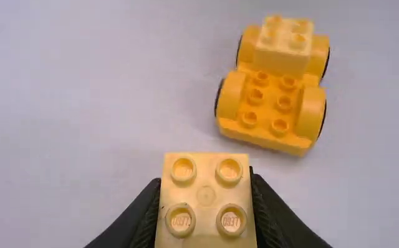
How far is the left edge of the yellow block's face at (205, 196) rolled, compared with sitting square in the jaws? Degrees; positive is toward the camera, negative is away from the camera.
0

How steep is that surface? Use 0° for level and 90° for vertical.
4°

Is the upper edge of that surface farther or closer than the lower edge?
Farther

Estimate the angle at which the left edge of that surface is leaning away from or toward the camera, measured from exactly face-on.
0°

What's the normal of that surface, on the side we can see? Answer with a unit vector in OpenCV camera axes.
x=-0.03, y=-0.49, z=-0.87

